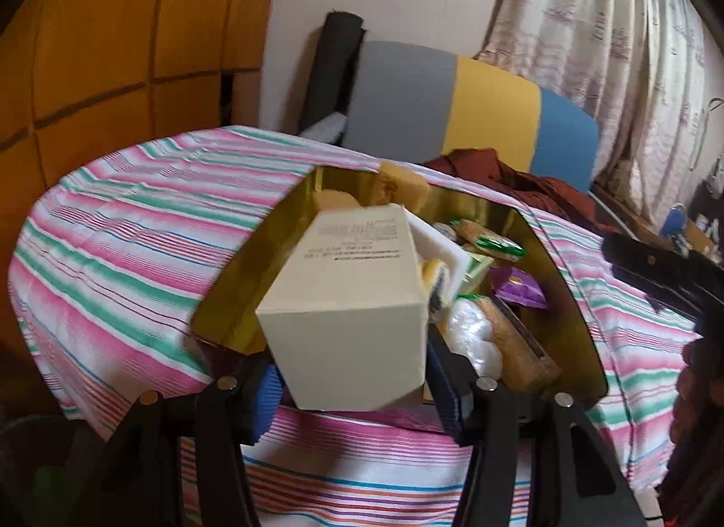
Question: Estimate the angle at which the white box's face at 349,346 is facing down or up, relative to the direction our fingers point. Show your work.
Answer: Normal (right, down, forward): (0.00, 0.44, -0.90)
Fingers: (-0.03, -0.29, 0.96)
Result: down by 9 degrees

